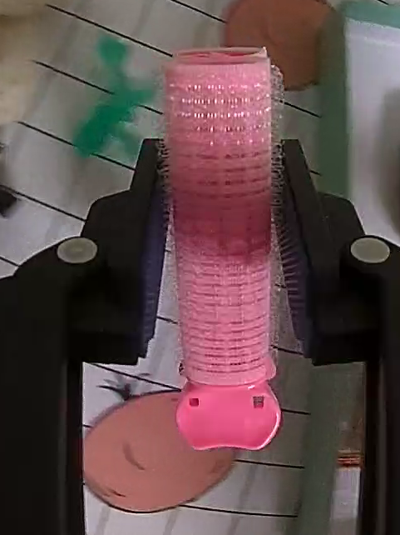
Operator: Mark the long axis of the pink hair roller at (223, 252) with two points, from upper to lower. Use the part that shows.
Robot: (213, 49) and (233, 450)
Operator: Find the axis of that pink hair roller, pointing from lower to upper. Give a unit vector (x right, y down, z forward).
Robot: x=-0.05, y=-0.87, z=-0.49
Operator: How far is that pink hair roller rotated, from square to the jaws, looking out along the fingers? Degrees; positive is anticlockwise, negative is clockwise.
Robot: 3
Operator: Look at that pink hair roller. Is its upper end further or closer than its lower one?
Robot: closer
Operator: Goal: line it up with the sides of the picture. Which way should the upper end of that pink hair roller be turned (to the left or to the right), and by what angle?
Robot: turn it 3 degrees to the right
